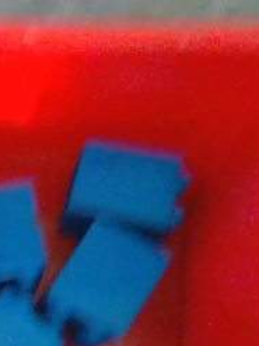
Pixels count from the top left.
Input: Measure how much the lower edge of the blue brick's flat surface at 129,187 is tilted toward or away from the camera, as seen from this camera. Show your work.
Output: Normal (right, down, forward): (0.25, -0.42, -0.87)
Result: 25° toward
